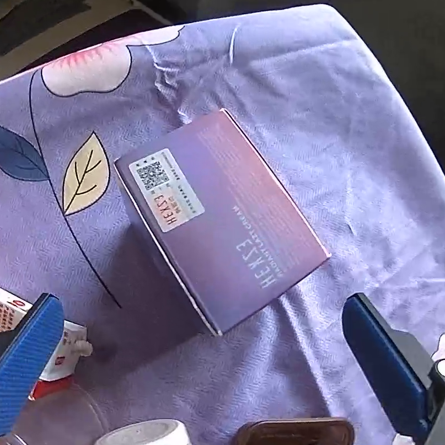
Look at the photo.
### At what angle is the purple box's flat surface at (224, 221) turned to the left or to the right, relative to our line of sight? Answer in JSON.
{"direction": "right", "degrees": 13}

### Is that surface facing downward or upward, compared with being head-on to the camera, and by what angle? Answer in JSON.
{"direction": "up", "degrees": 20}

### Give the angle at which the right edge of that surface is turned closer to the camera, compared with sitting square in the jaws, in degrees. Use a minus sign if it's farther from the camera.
-7

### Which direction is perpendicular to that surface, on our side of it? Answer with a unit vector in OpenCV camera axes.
(0.20, -0.34, -0.92)

